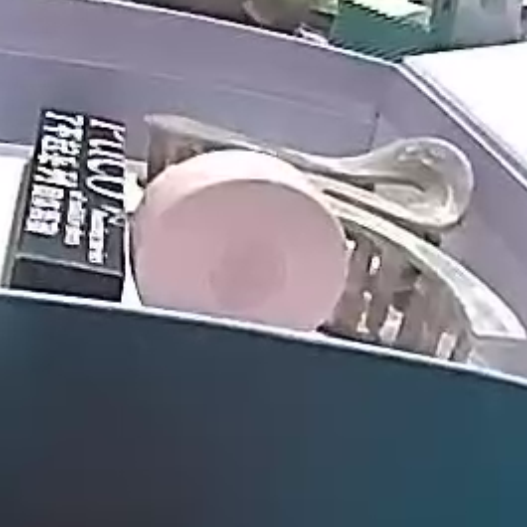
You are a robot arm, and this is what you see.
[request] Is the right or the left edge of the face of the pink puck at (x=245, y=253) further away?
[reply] the right edge
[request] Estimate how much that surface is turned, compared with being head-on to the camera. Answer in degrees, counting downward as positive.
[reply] 23
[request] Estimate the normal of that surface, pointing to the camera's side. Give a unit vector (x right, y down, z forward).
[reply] [0.24, 0.39, -0.89]
